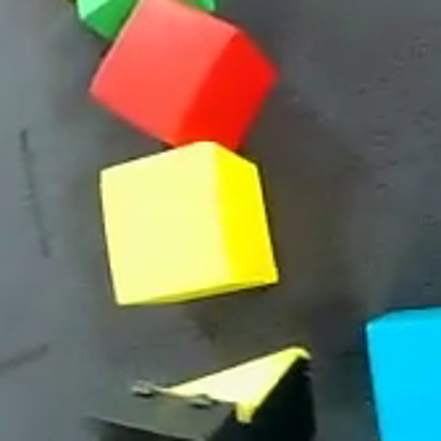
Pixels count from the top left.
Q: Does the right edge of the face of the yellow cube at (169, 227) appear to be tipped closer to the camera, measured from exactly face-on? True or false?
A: true
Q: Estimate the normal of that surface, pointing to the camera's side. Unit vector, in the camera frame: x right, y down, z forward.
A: x=-0.44, y=-0.10, z=-0.89
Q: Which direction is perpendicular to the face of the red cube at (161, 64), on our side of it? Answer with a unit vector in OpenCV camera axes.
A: x=-0.44, y=-0.09, z=-0.89
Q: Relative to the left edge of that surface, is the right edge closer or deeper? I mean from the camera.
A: closer
